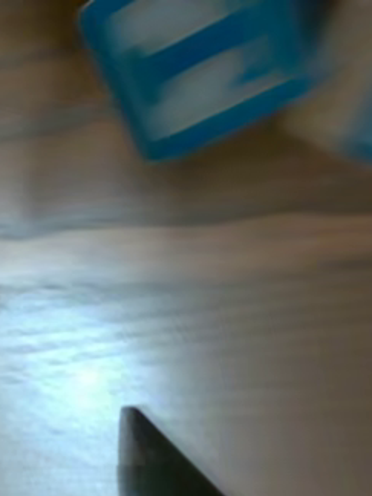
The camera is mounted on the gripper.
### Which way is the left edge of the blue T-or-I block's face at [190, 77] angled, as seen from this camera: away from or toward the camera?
toward the camera

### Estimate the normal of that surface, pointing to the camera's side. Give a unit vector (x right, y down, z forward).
[0.14, 0.37, -0.92]

